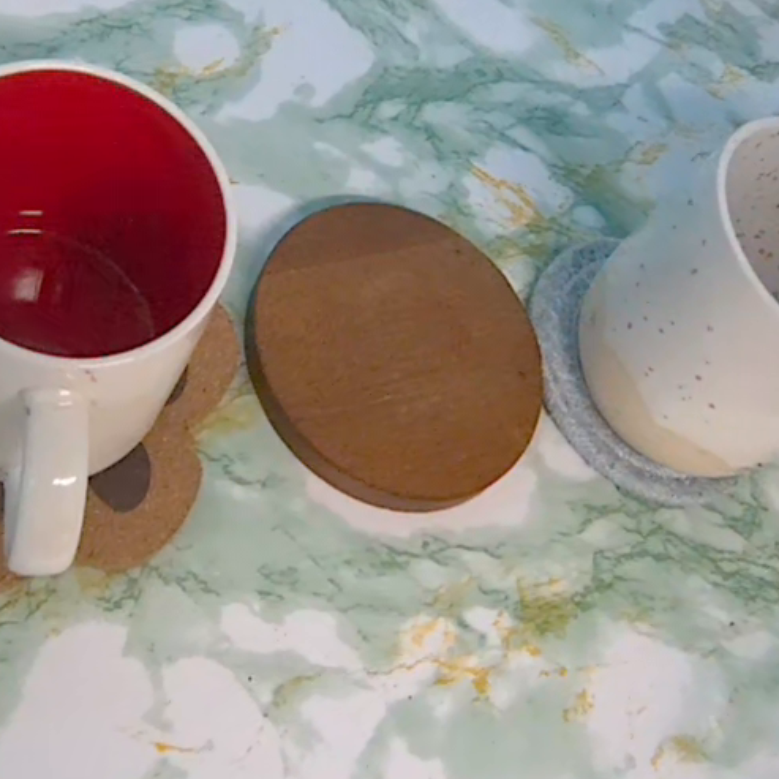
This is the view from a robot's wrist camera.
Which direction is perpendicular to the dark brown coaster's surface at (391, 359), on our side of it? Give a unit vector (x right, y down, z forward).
(0.39, -0.42, -0.82)
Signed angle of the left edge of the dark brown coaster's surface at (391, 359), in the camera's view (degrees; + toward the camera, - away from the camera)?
26
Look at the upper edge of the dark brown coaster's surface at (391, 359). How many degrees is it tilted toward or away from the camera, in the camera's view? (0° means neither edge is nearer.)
29° away.
